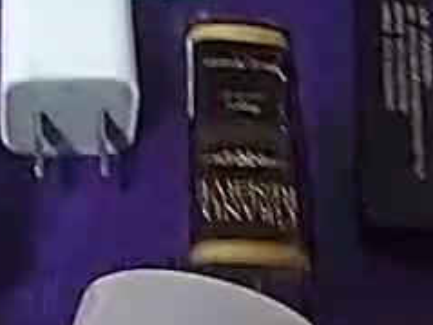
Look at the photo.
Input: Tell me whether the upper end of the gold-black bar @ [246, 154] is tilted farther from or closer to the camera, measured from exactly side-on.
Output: farther
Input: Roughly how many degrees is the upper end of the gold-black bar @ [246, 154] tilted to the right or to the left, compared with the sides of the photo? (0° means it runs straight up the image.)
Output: left by 3 degrees
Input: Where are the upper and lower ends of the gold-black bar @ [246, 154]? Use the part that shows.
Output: [239, 17] and [251, 292]
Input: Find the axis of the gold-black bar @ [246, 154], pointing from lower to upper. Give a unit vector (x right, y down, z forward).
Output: (-0.02, -0.82, 0.58)
